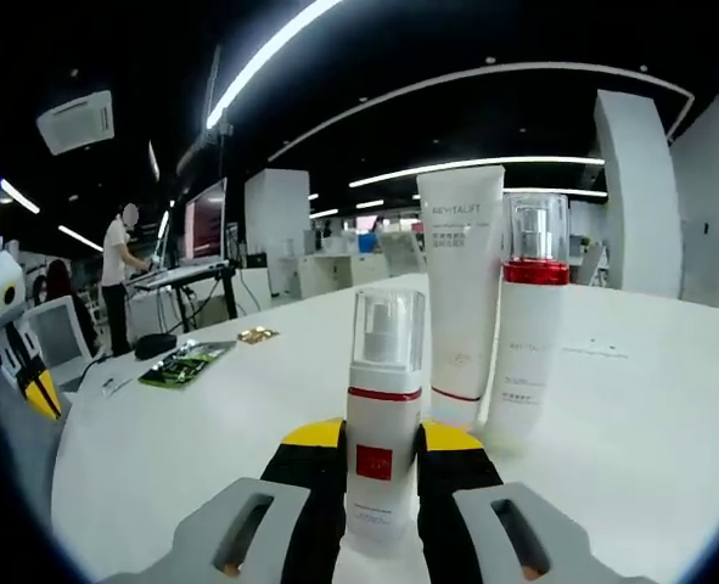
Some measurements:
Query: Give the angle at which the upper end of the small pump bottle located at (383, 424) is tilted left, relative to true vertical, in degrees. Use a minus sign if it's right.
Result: -7
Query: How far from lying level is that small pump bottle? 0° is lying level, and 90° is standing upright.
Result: 71°.
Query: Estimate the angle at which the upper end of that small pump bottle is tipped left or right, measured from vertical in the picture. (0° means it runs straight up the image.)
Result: 3° right.
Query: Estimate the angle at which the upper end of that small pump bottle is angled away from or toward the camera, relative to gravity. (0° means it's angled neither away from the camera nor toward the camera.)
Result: 18° away.
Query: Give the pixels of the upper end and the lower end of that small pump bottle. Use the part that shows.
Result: (390, 289) and (374, 554)
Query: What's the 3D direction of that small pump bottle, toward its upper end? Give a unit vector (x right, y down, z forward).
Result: [0.05, -0.99, 0.11]
